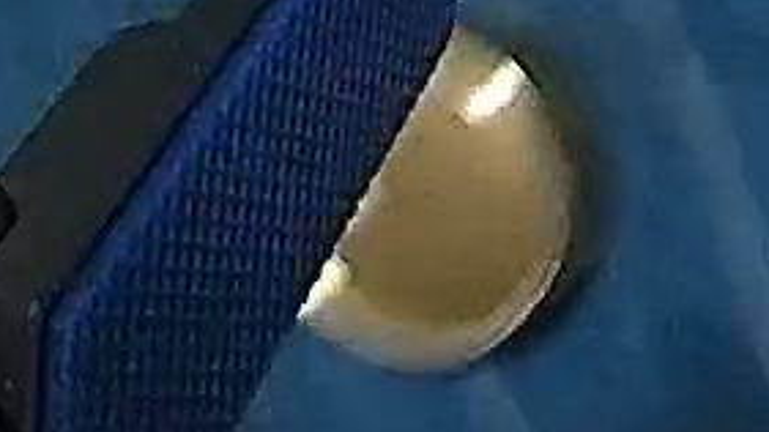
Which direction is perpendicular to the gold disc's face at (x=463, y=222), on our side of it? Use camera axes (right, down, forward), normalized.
x=-0.43, y=0.24, z=-0.87
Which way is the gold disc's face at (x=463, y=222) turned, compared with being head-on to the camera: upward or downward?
Downward
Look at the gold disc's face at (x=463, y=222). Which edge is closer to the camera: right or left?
The right edge
